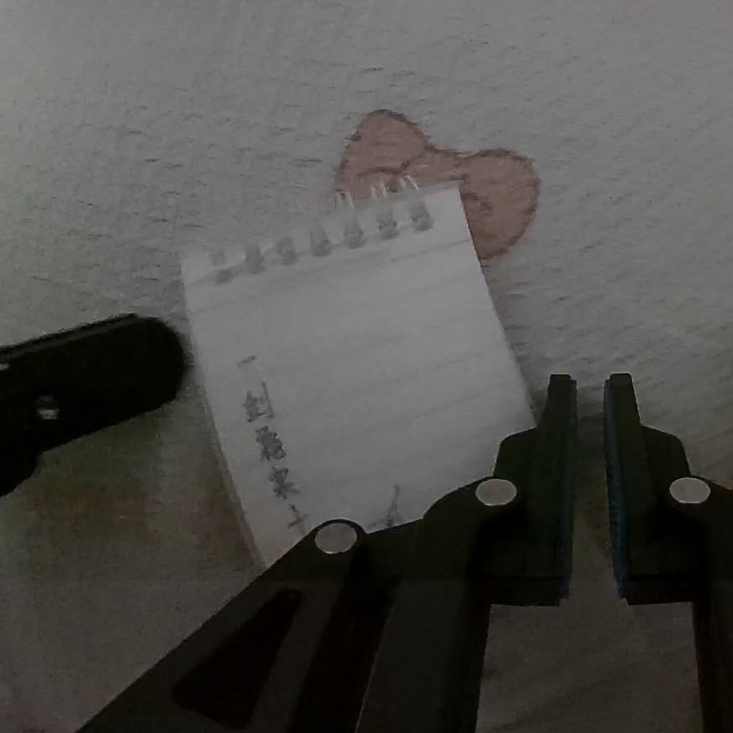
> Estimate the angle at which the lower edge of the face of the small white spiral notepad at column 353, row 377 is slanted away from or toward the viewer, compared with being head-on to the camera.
toward by 4 degrees
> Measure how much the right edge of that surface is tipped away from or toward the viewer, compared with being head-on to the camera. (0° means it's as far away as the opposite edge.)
toward by 7 degrees
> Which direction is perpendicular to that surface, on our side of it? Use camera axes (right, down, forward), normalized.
x=-0.10, y=-0.09, z=-0.99
